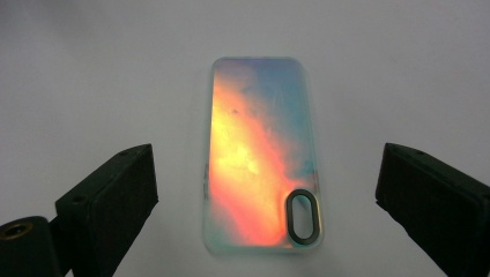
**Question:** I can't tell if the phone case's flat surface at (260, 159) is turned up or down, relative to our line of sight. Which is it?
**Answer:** up

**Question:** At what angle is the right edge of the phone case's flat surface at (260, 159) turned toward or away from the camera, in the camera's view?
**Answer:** 5 degrees away

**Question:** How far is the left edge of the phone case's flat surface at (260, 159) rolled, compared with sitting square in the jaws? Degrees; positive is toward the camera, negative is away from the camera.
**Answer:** 1

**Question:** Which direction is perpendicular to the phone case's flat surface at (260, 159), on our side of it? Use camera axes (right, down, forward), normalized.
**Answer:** x=0.02, y=-0.39, z=-0.92

